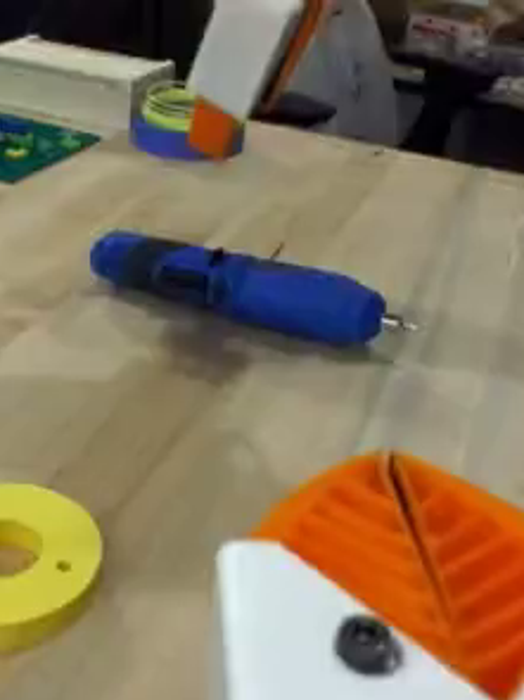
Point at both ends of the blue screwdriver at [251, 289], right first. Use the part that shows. [413, 330] and [91, 249]
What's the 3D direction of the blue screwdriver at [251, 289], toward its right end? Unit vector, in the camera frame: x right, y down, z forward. (0.93, 0.26, -0.24)
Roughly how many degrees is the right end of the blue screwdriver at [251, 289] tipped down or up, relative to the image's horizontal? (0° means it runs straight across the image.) 14 deg down
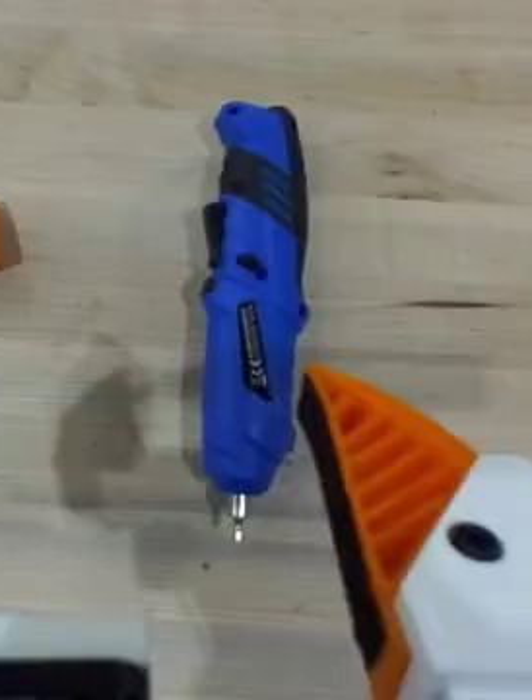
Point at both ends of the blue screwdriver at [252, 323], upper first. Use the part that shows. [266, 101] and [238, 539]
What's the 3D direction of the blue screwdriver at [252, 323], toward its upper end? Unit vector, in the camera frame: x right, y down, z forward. (0.06, -0.99, 0.12)
